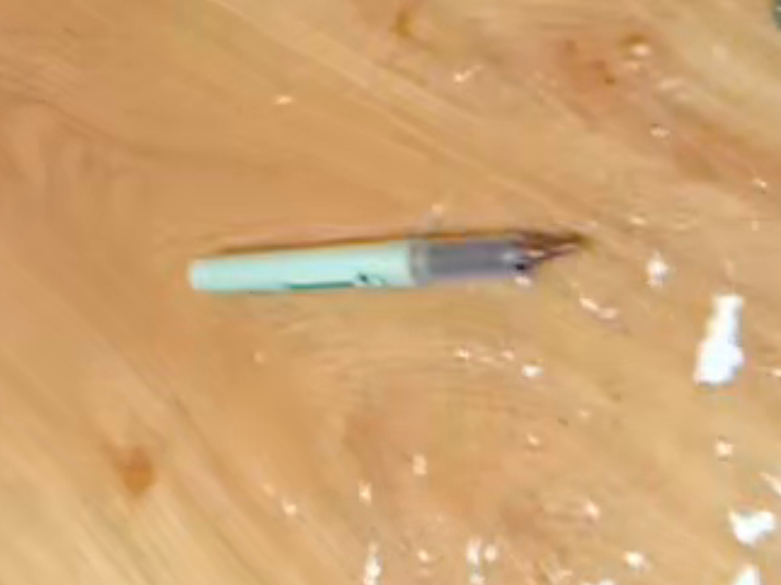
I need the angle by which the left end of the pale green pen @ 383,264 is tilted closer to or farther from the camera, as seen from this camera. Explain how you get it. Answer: Ends: left 190,276; right 579,253
Axis, right to left (right, down, forward): [-0.82, 0.04, 0.58]
Result: 36 degrees farther
